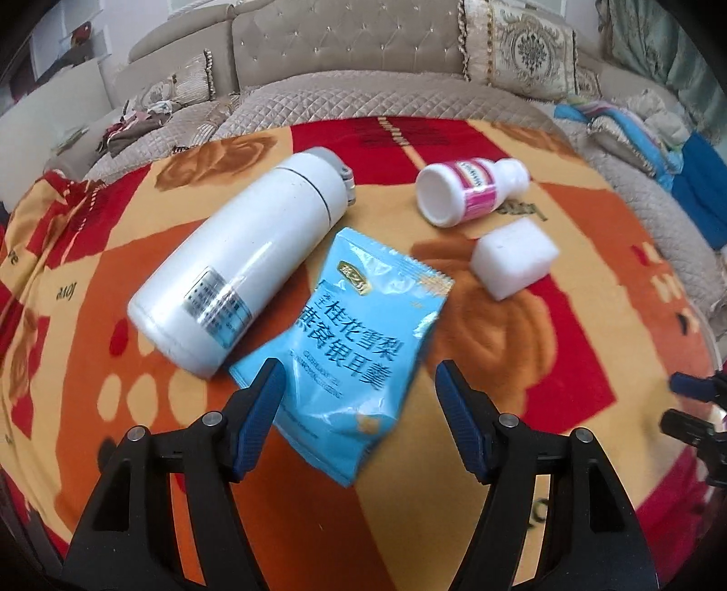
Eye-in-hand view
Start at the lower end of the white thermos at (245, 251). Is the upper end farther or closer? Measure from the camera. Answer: farther
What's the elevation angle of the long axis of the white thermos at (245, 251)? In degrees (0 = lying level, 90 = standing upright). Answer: 1 degree
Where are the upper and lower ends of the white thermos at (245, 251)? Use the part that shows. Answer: (342, 160) and (162, 354)
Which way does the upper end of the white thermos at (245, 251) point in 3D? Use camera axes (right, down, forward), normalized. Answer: [0.48, -0.74, 0.47]
